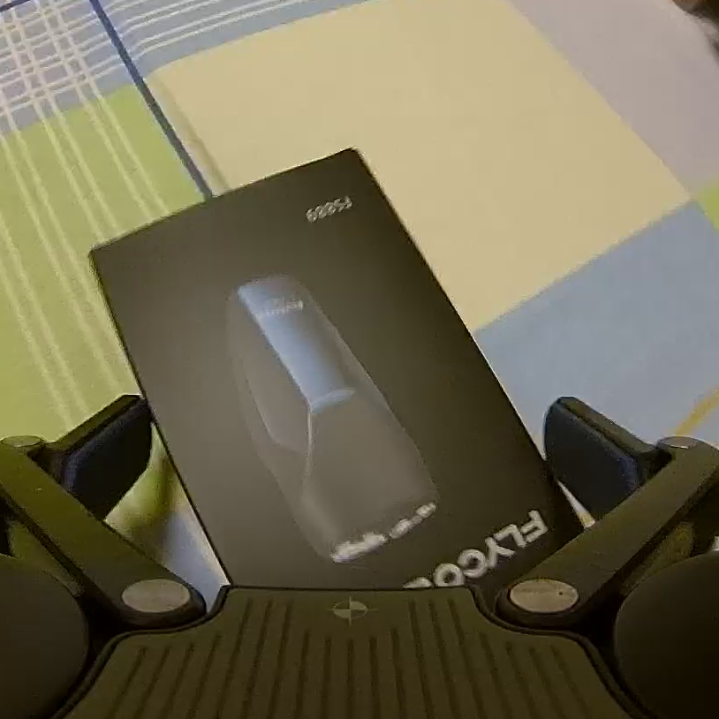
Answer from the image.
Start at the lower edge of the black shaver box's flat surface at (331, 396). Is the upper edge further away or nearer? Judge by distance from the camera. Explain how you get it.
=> Normal (right, down, forward): [0.13, -0.30, -0.95]
Result: further away
